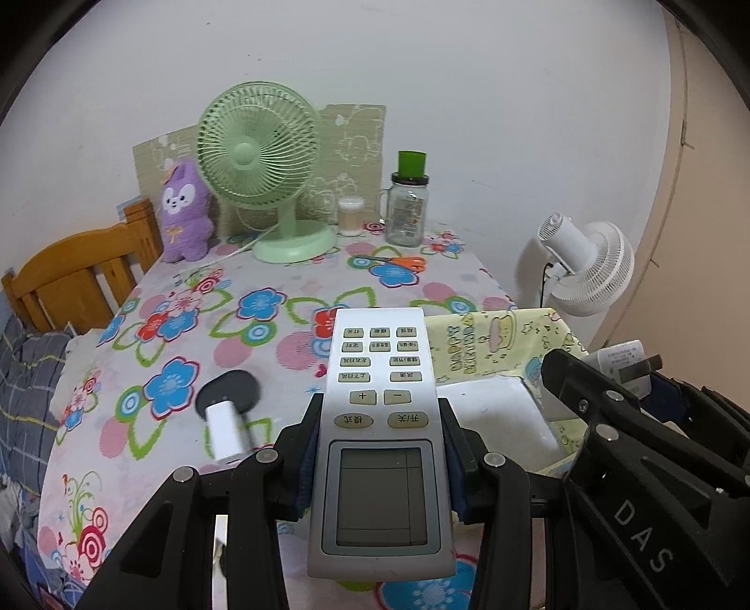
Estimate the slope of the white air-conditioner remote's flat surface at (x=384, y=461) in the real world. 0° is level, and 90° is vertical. 3°
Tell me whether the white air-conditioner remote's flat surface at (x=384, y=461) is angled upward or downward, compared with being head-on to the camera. up
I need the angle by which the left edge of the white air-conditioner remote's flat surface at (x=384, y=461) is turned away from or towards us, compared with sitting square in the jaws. away by 1°
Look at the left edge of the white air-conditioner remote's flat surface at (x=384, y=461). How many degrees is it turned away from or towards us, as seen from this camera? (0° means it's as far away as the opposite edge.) 0°
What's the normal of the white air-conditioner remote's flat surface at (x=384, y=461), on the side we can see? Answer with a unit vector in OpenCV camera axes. x=-0.02, y=-0.78, z=-0.63
